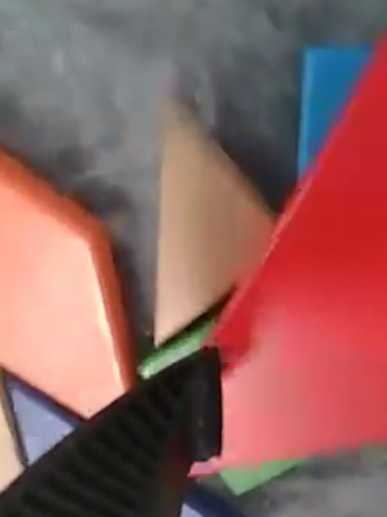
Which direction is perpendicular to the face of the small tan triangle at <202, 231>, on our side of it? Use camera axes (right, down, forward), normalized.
(-0.31, 0.34, -0.89)
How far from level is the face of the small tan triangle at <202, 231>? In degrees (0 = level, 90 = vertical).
8°
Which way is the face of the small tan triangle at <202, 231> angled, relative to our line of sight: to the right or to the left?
to the left
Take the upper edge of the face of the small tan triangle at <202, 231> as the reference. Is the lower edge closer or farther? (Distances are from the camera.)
farther
